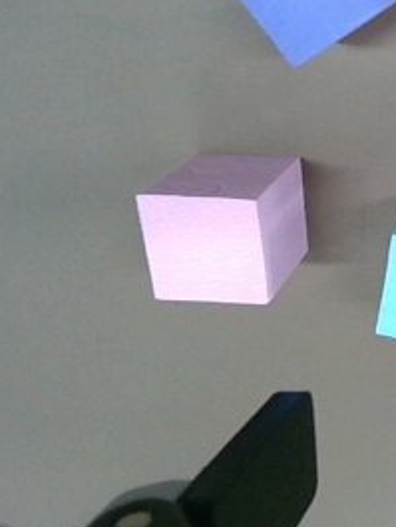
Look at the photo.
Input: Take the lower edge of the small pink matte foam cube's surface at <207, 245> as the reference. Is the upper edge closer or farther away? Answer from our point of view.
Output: Closer.
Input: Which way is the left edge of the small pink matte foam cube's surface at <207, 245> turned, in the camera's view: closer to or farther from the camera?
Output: Farther from the camera.
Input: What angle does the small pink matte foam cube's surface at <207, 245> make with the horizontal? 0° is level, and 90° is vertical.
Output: 1 deg.
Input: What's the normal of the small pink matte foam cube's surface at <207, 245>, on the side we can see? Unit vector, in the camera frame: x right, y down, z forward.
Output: [-0.42, 0.45, -0.79]
